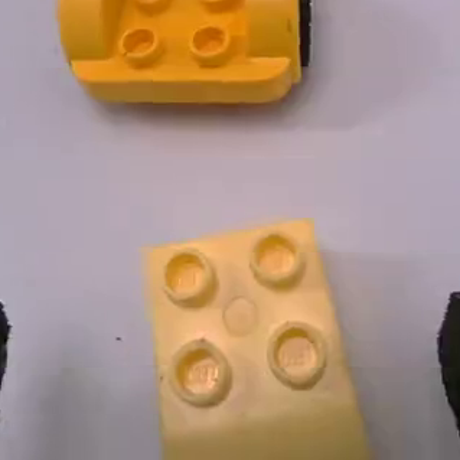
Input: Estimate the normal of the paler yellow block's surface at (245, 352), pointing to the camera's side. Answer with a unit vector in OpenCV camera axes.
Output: x=-0.09, y=-0.35, z=-0.93
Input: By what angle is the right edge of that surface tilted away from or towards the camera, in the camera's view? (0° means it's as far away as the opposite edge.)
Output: 4° towards.
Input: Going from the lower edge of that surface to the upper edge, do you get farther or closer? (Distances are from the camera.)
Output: Farther.
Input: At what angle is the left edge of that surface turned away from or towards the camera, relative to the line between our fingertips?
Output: 5° away.
